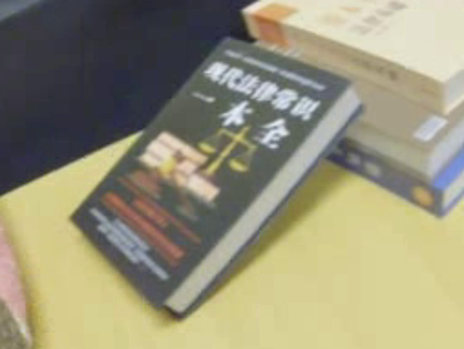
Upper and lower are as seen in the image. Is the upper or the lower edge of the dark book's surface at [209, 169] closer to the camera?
lower
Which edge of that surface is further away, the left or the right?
left
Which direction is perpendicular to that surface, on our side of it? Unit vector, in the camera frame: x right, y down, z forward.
x=-0.44, y=-0.46, z=-0.77
